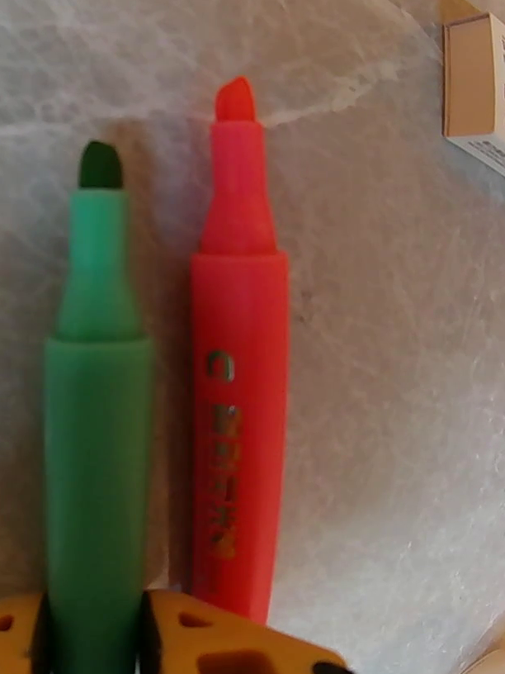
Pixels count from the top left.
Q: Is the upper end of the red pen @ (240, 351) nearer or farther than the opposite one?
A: Nearer
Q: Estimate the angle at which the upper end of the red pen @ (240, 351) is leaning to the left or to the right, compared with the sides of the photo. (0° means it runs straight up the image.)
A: Right by 1 degree
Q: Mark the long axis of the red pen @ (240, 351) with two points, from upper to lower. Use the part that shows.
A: (231, 78) and (221, 622)
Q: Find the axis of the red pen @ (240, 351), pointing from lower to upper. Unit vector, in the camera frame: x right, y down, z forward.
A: [0.01, -0.99, -0.17]
